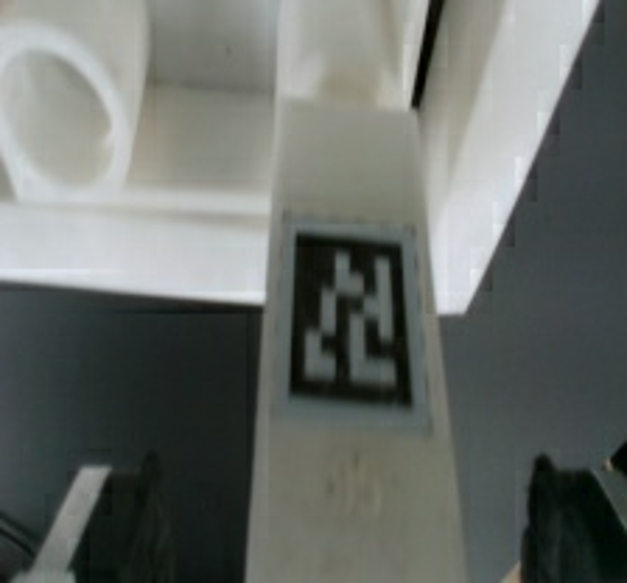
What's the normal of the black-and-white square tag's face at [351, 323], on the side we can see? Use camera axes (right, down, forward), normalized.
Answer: [0.06, -0.58, -0.81]
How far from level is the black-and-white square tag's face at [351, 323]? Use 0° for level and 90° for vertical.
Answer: 89 deg
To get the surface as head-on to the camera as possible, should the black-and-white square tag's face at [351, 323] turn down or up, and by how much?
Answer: turn it 33 deg down
